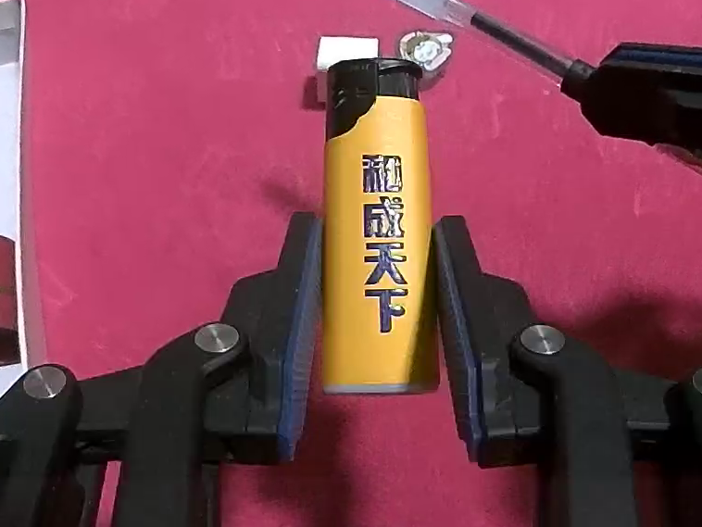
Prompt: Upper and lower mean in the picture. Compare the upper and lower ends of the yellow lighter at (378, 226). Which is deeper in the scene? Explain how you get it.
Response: Ends: upper (373, 58); lower (383, 393)
Axis, lower to upper (right, down, forward): [-0.01, -0.97, 0.26]
Result: the upper end

